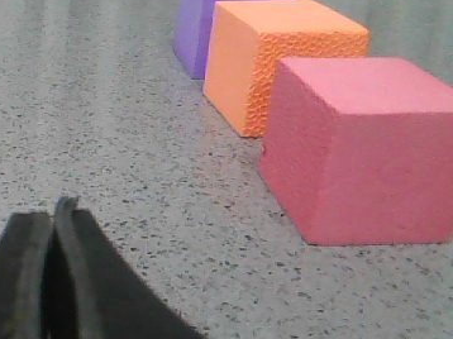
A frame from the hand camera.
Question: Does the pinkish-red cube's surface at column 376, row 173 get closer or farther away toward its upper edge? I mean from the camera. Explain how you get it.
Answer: Normal (right, down, forward): [0.29, 0.49, -0.82]
Result: closer

